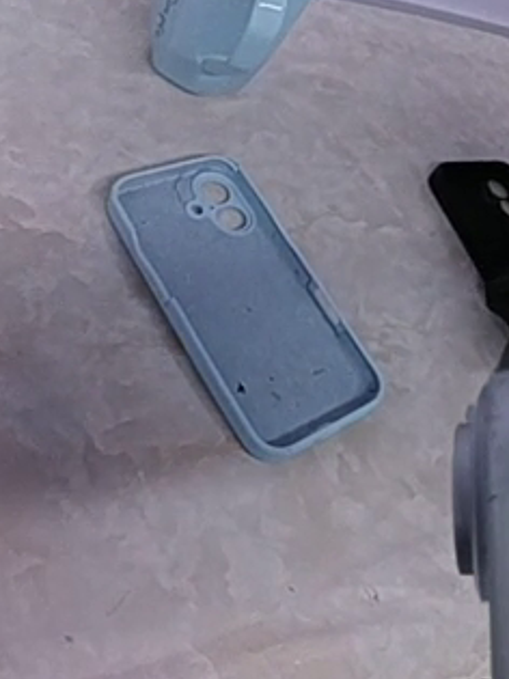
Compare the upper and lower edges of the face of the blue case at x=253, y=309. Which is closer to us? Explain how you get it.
Normal (right, down, forward): (0.32, -0.50, -0.80)
Result: lower
